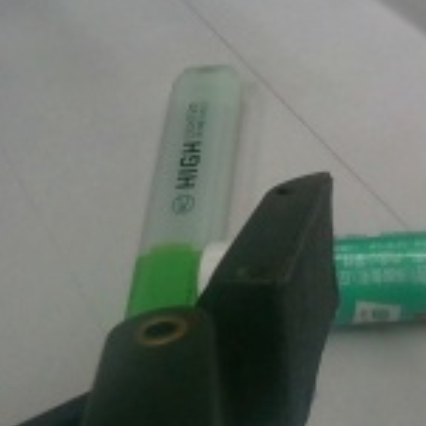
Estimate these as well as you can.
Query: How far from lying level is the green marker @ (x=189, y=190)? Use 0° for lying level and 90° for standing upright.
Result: 1 degree
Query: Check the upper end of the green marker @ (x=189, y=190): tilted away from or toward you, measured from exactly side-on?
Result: away
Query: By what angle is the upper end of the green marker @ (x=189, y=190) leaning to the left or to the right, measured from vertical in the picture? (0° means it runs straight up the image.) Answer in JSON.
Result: {"direction": "right", "degrees": 13}
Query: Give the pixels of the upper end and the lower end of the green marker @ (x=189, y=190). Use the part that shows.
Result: (x=218, y=65) and (x=158, y=319)
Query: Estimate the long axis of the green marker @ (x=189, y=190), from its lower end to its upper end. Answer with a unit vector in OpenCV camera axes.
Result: x=0.15, y=-0.82, z=0.55
